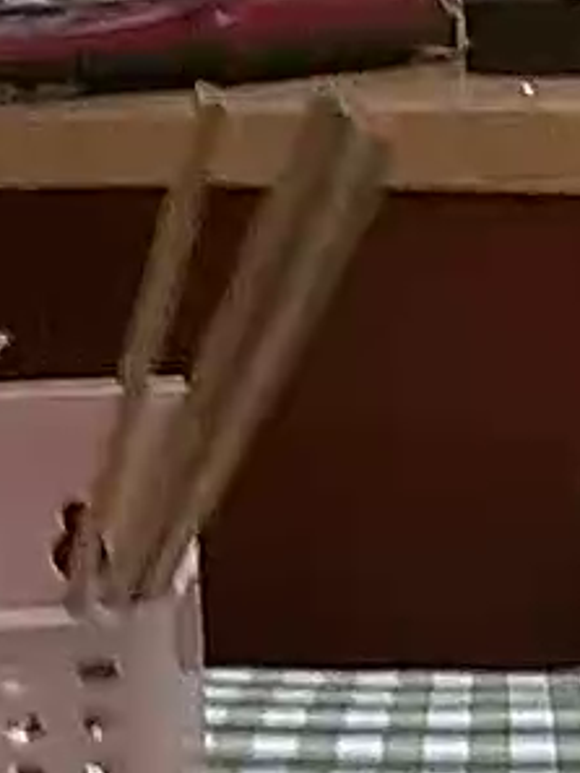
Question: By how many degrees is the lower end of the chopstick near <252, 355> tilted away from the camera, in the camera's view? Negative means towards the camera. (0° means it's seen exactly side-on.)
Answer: 35

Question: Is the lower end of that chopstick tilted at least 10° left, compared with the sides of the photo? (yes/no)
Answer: Yes.

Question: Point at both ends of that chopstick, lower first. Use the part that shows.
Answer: <136, 599> and <366, 110>

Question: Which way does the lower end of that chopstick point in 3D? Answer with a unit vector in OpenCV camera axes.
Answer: [-0.37, 0.74, 0.57]

